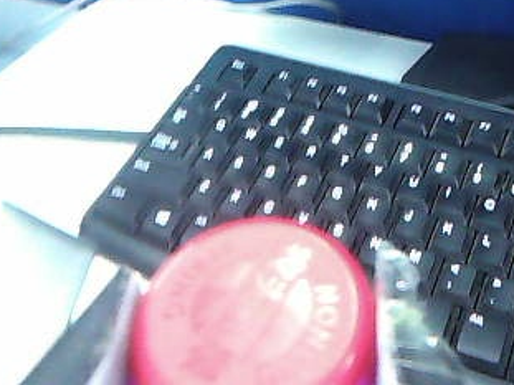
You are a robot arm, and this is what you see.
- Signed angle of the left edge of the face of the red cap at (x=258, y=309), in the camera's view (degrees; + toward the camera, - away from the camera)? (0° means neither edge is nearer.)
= -2
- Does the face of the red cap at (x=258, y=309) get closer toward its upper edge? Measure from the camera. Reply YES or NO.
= NO
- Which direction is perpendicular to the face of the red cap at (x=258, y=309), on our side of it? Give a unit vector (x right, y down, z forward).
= x=-0.03, y=-0.67, z=-0.74
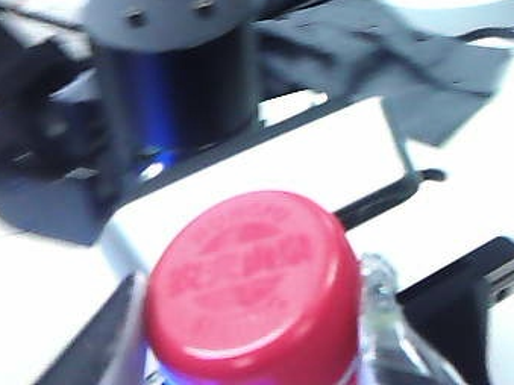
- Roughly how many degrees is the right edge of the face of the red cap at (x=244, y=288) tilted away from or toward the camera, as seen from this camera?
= 13 deg toward the camera
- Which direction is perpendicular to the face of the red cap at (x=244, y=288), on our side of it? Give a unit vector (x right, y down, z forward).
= x=-0.17, y=-0.70, z=-0.69
